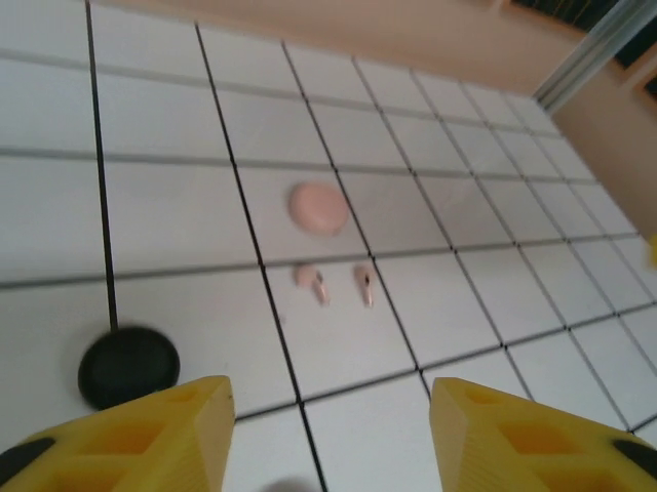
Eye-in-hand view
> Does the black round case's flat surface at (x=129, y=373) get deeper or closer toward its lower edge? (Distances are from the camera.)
closer
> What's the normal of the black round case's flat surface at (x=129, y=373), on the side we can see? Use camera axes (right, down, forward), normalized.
[0.46, -0.59, -0.66]
